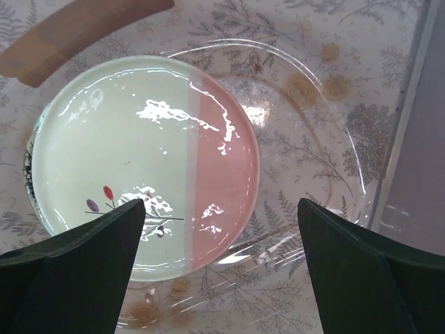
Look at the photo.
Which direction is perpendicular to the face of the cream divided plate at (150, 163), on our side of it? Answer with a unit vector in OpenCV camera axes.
x=0.03, y=0.12, z=-0.99

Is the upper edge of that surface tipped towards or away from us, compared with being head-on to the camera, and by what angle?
Towards by 6 degrees.

